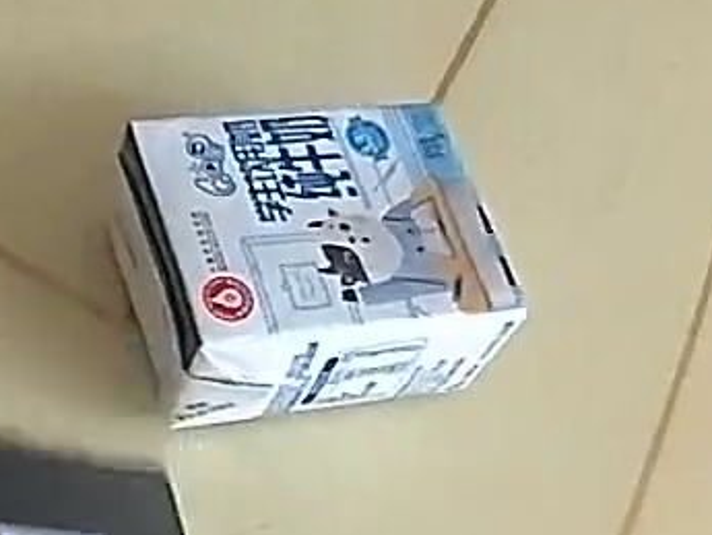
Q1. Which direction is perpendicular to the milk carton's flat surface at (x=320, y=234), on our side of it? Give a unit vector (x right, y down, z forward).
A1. [0.32, -0.57, -0.76]

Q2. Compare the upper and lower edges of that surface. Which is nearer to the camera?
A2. Lower

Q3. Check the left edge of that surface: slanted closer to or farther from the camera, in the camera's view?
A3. Closer

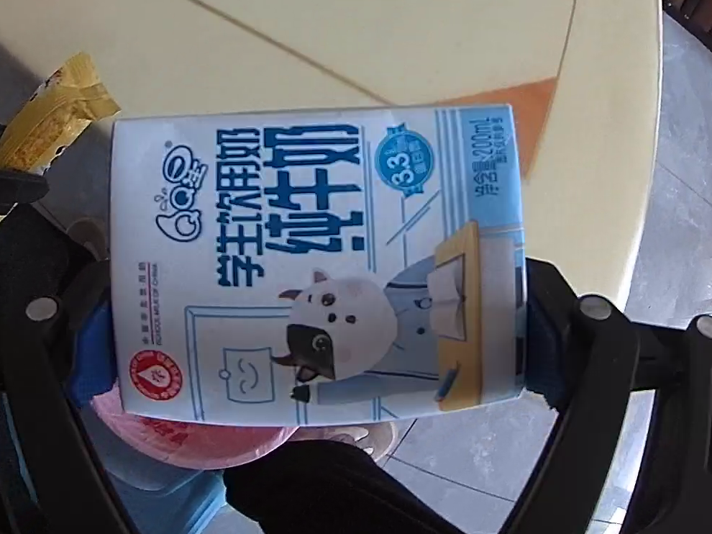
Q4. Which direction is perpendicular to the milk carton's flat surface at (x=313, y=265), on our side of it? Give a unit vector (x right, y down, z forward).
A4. [0.10, 0.09, -0.99]

